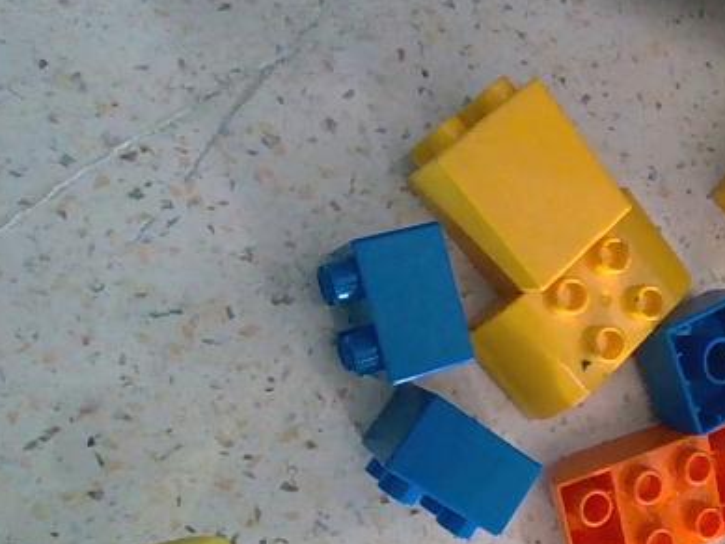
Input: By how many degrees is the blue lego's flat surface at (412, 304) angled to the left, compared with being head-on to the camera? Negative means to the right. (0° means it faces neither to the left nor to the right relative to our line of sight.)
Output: -13
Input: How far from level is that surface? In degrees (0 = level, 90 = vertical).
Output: 1 deg.
